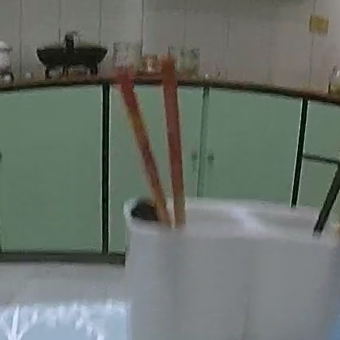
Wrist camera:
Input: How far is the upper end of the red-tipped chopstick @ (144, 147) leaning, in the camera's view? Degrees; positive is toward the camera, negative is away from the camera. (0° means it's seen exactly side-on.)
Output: 31
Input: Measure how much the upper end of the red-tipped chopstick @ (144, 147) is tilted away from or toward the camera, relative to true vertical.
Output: Toward the camera by 25 deg.
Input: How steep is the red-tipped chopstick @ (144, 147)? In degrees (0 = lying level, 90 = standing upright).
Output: 61 deg.
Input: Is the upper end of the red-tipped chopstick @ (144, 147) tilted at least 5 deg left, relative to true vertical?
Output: Yes.
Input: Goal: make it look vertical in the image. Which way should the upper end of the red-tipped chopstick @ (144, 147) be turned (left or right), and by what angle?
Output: Turn it right by 16 deg.
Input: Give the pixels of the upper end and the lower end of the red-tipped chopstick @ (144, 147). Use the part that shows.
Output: (120, 68) and (167, 227)
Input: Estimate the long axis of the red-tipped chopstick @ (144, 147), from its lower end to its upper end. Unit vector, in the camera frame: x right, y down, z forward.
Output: x=-0.19, y=-0.81, z=-0.55
